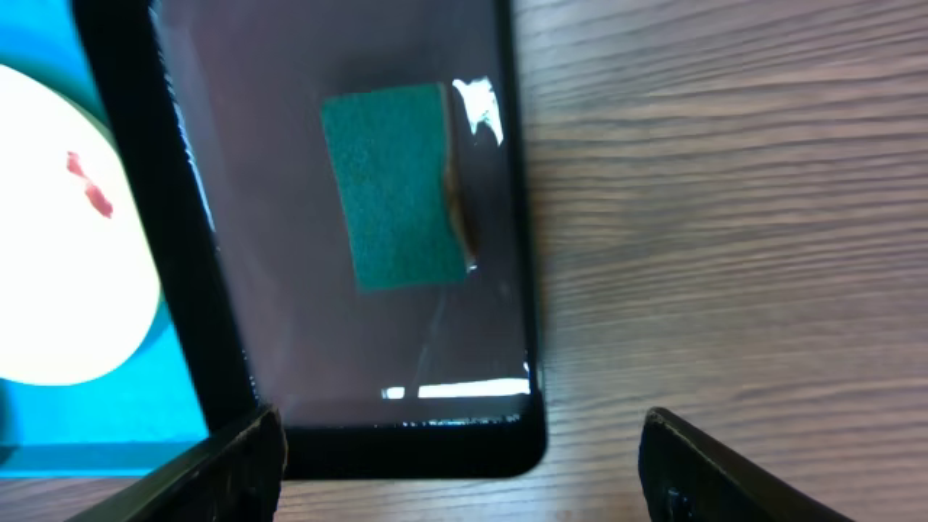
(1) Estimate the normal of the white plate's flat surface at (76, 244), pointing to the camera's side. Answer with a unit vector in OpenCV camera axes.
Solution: x=-0.13, y=0.31, z=-0.94
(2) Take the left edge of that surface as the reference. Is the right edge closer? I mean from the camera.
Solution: Yes.
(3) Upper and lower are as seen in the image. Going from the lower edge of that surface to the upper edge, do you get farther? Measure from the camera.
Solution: No.
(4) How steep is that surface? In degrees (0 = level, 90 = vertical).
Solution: 2 degrees.
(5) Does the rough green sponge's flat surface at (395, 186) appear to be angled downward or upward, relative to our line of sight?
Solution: Downward.
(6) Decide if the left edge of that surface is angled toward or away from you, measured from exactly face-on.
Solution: Away from me.
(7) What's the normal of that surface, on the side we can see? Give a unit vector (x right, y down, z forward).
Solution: x=-0.10, y=0.31, z=-0.95
